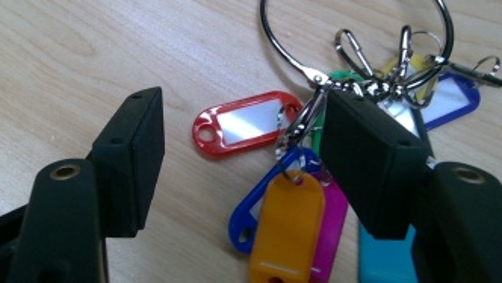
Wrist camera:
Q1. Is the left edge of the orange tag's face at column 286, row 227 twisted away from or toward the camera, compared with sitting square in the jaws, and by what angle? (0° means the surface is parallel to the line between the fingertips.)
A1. 5° away

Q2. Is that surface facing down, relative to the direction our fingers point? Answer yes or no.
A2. no

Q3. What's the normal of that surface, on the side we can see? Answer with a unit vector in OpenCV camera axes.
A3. [0.03, 0.05, -1.00]

